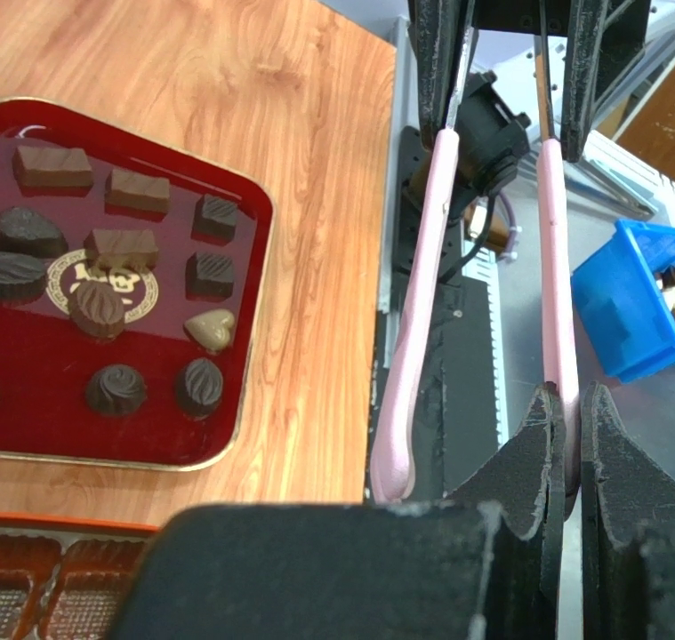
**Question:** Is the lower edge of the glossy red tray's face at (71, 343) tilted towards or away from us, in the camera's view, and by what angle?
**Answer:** 27 degrees towards us

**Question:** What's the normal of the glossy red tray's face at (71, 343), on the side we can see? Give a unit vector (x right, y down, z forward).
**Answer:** (0.37, -0.48, -0.80)

